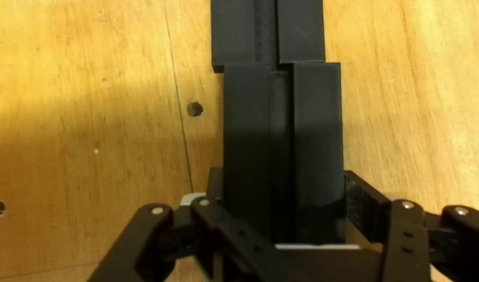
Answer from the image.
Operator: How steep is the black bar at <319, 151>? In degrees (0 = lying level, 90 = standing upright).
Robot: 2°
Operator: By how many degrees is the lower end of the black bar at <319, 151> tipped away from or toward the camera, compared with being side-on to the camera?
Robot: 2° toward
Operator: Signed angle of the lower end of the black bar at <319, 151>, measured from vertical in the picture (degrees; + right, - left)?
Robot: 1
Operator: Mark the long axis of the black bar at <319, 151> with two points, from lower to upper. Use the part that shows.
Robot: <321, 244> and <317, 61>
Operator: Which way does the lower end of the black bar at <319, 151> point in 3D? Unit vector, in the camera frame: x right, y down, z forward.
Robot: x=0.00, y=1.00, z=-0.07
